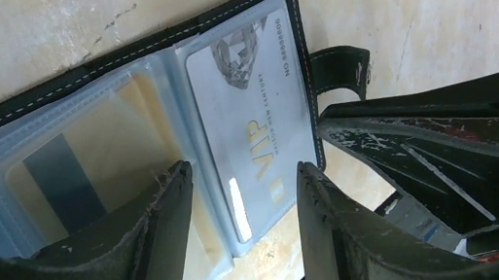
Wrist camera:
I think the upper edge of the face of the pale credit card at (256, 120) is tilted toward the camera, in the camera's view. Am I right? Yes.
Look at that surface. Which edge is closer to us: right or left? The left edge.
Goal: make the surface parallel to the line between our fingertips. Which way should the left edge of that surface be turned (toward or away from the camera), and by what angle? Turn it 44° away from the camera.
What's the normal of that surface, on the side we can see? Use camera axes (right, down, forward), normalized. (0.71, 0.19, -0.68)
